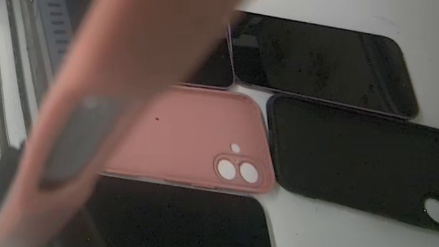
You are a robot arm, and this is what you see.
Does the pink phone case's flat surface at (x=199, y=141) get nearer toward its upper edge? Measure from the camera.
No.
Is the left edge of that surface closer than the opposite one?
Yes.
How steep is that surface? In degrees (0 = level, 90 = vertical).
1 deg.
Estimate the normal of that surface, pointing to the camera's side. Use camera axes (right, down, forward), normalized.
x=0.37, y=-0.21, z=-0.90
